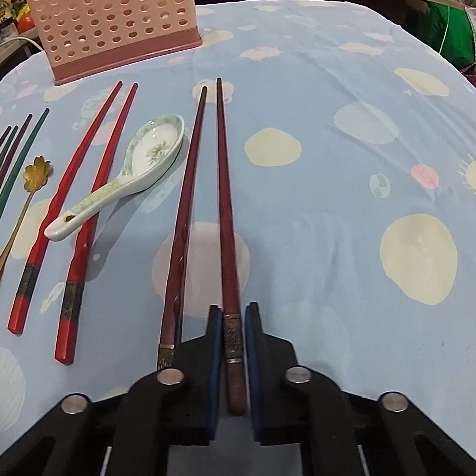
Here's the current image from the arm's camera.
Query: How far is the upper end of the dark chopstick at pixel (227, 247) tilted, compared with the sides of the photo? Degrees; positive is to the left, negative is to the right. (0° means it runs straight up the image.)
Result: 3
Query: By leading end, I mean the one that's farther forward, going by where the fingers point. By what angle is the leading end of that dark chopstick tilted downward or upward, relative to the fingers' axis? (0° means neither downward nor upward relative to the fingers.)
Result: Up by 40 degrees.
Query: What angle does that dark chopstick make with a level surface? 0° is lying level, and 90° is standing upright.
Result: 1 degree.
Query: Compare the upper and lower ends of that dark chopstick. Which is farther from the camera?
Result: Upper.
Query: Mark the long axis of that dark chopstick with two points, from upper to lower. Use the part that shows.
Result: (219, 78) and (238, 415)
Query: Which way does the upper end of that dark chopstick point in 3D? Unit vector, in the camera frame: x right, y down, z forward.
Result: [-0.07, -0.81, 0.58]
